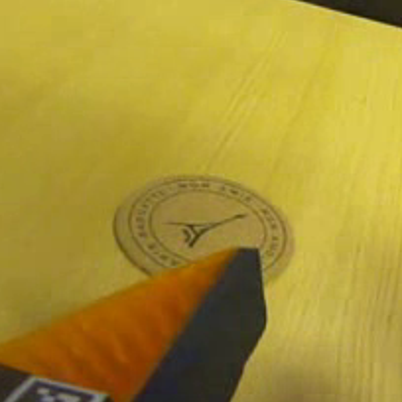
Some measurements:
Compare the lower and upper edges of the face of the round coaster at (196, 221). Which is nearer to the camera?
The lower edge.
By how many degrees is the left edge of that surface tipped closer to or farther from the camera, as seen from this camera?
7 degrees closer to the camera.
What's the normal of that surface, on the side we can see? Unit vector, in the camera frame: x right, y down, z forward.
[0.10, -0.72, -0.69]
